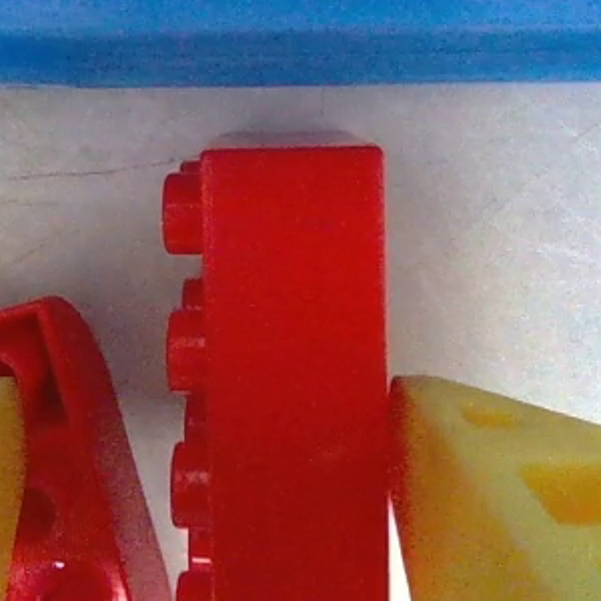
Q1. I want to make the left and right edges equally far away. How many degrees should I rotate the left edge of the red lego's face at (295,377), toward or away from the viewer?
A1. turn it away from the viewer by 6°

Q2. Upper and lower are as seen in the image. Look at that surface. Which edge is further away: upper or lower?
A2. the lower edge

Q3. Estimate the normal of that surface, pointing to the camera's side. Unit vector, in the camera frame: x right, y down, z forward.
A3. [0.12, 0.25, -0.96]

